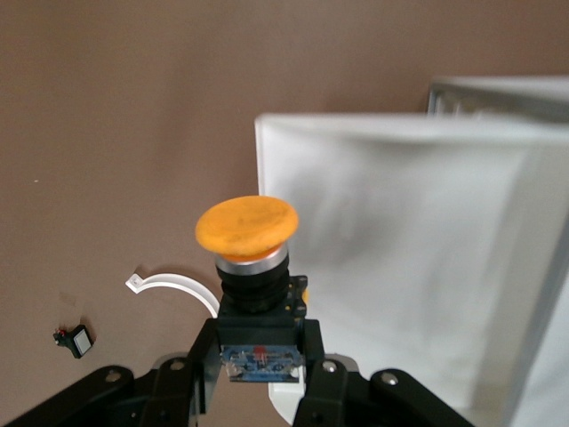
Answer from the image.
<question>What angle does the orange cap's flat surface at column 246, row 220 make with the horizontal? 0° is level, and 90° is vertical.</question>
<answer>84 degrees</answer>
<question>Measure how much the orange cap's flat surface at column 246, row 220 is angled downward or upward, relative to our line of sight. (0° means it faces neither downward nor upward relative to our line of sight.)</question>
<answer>58 degrees up</answer>
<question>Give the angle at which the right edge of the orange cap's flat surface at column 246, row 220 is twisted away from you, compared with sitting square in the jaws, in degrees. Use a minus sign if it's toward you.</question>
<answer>-2</answer>
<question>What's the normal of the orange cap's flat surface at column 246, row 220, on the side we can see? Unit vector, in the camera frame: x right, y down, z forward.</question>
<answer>x=-0.04, y=-0.86, z=-0.51</answer>
